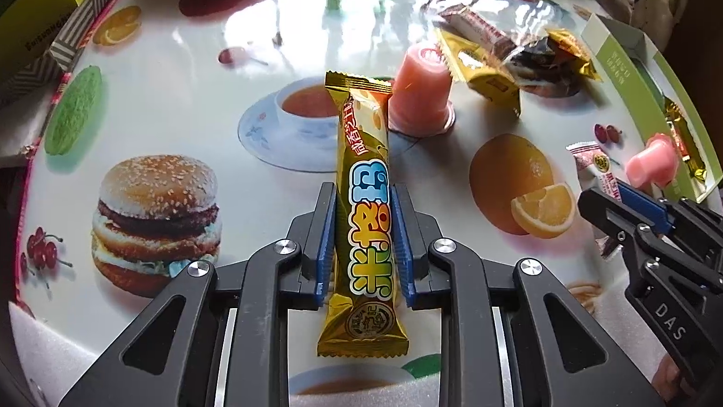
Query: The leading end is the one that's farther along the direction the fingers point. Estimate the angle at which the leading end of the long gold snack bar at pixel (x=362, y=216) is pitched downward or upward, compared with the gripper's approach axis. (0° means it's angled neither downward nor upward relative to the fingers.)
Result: Upward by 41°.
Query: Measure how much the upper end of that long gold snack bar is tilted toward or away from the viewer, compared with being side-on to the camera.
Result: Away from the viewer by 18°.
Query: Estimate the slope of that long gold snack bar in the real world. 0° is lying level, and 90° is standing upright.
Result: 1°.
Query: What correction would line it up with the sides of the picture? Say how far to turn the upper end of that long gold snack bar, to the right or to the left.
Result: 0°.
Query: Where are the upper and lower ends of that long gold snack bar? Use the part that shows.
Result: (x=363, y=72) and (x=362, y=358)
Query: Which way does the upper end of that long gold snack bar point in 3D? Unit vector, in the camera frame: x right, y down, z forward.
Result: (0.00, -0.96, 0.29)
